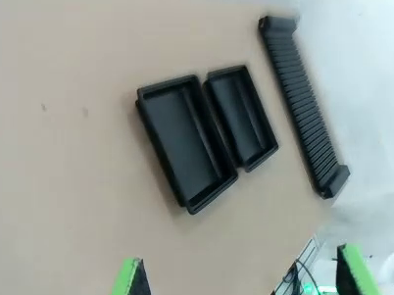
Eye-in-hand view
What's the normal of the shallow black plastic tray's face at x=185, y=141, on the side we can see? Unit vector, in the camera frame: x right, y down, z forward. x=0.70, y=-0.24, z=-0.67
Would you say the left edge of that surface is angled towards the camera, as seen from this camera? yes
